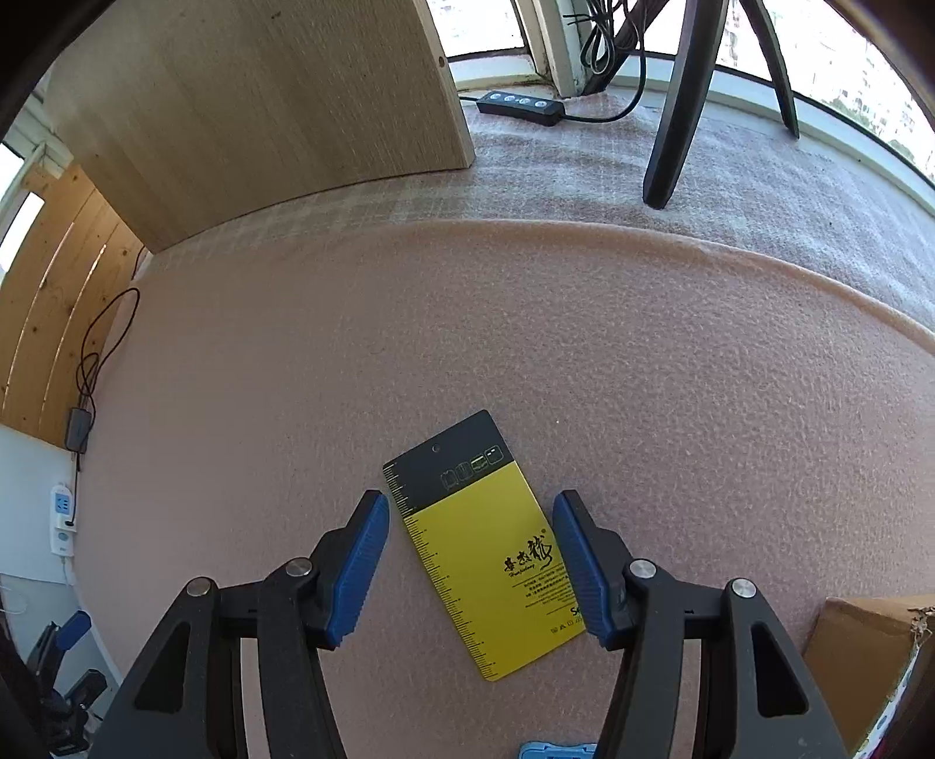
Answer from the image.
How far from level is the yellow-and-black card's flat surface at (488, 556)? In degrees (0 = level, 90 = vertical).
2°.
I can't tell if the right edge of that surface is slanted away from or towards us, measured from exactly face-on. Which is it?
Towards.
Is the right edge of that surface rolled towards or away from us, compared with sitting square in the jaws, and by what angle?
15° towards.
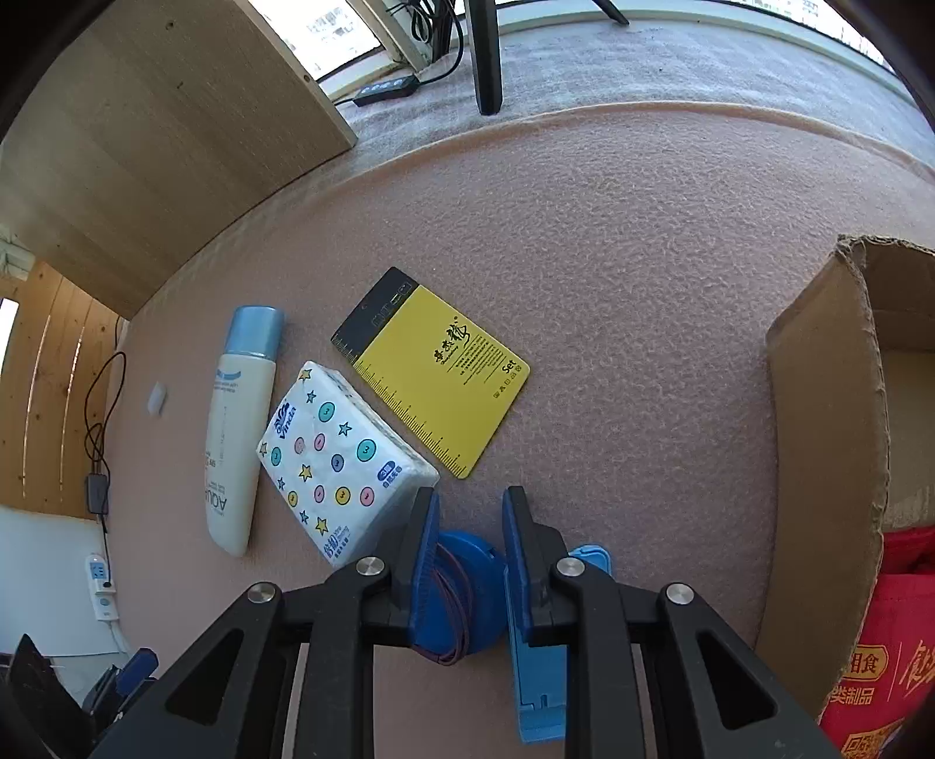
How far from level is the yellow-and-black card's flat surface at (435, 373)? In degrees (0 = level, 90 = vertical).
0°.
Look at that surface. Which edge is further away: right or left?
Left.
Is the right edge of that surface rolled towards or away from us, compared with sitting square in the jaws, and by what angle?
22° towards.
